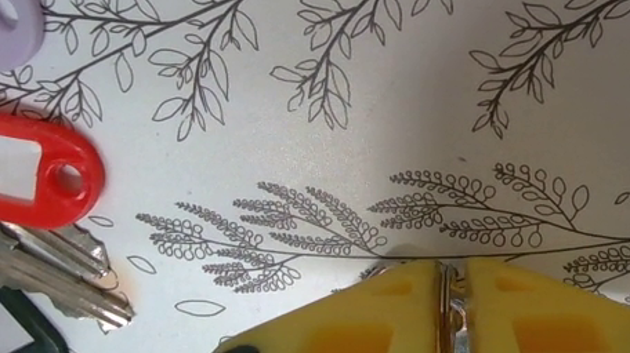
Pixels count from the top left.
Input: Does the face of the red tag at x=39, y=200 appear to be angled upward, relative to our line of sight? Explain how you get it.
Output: Normal (right, down, forward): [-0.27, 0.42, -0.87]
Result: No
